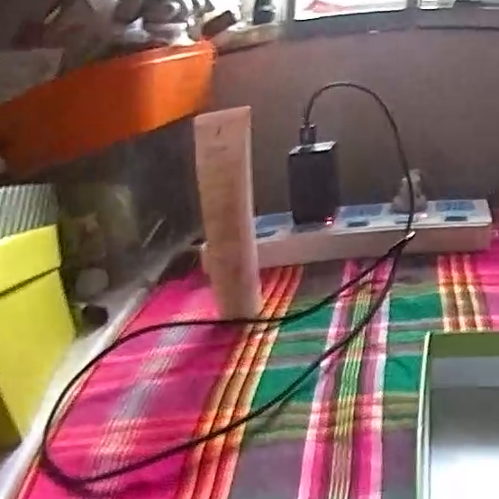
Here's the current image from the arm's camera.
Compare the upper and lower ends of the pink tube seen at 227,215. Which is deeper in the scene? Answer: The lower end
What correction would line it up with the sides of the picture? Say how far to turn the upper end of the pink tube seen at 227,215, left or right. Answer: Turn it right by 6 degrees
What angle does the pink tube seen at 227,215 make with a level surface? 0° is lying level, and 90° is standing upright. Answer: 85 degrees
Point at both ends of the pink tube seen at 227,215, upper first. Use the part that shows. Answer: 221,109 and 242,320
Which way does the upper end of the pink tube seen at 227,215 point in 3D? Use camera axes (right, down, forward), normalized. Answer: (-0.17, -0.96, -0.23)
